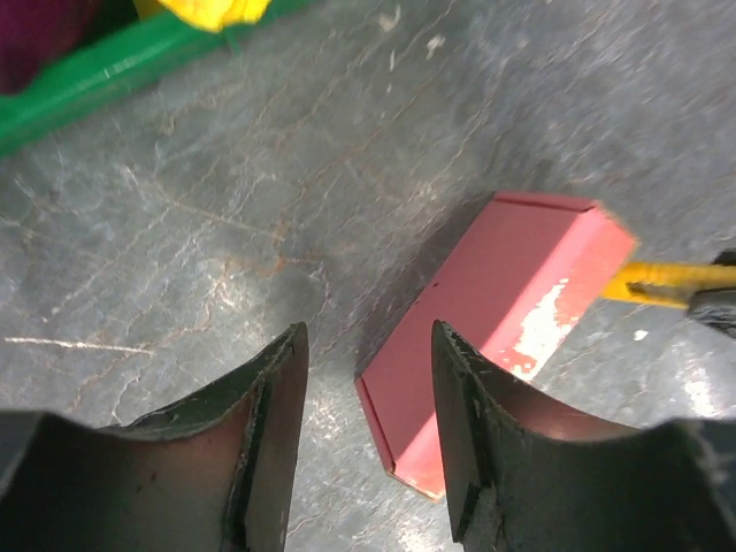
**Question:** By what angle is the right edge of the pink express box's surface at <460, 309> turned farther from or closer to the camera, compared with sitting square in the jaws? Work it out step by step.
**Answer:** Normal (right, down, forward): [-0.79, -0.55, -0.27]
Line between the fingertips: [1.00, -0.01, -0.01]
Result: 51° closer

